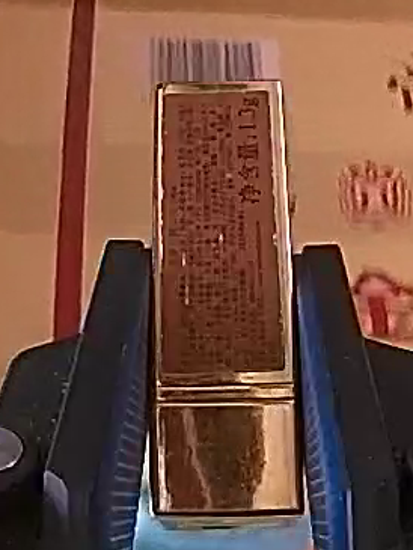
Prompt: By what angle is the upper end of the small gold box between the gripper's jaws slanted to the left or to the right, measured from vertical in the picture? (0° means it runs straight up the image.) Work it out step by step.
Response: Ends: upper (222, 82); lower (225, 525)
Result: 0°

